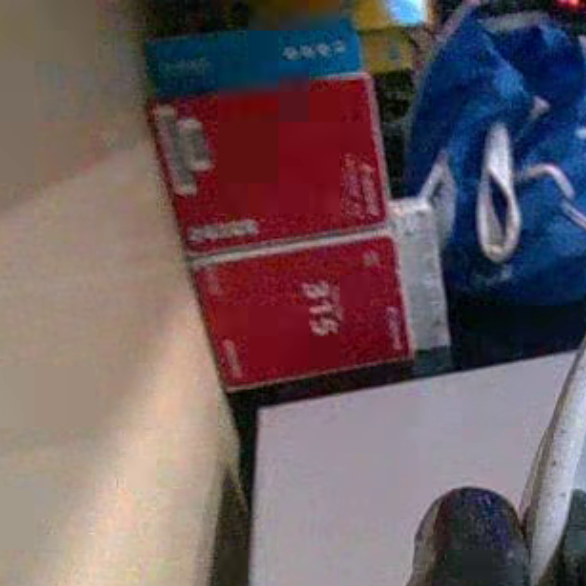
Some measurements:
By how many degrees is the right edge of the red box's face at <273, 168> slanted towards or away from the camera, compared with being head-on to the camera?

2° away

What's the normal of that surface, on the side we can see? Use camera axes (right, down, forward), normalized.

(0.05, 0.23, -0.97)

